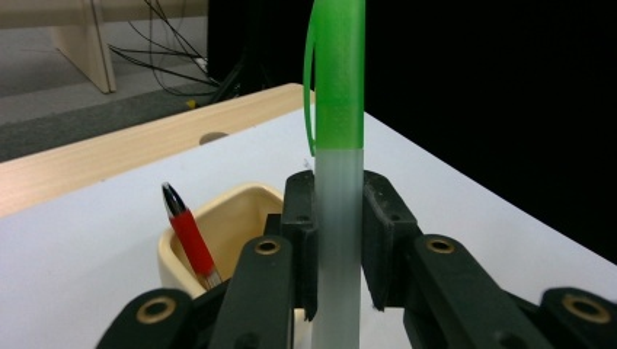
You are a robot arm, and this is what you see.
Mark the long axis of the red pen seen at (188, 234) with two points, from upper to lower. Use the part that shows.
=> (163, 183) and (213, 285)
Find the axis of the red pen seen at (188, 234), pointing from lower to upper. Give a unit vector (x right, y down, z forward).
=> [-0.24, -0.88, -0.41]
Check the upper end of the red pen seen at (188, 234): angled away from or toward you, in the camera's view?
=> Toward
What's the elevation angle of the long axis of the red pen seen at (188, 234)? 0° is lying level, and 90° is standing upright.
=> 59 degrees
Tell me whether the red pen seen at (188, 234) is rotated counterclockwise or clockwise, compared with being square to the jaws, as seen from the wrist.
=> CCW
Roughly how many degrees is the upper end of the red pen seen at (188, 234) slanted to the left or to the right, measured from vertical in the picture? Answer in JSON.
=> {"direction": "left", "degrees": 26}
